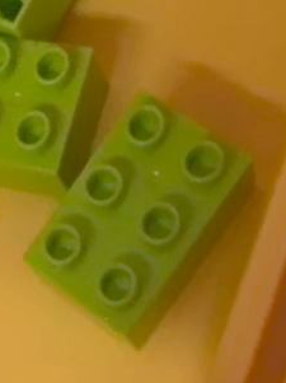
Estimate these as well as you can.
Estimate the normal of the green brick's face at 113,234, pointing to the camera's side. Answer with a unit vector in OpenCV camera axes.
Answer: [-0.21, -0.34, -0.92]
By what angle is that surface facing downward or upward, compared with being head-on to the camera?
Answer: Up by 18 degrees.
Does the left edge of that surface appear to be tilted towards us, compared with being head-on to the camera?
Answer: No.
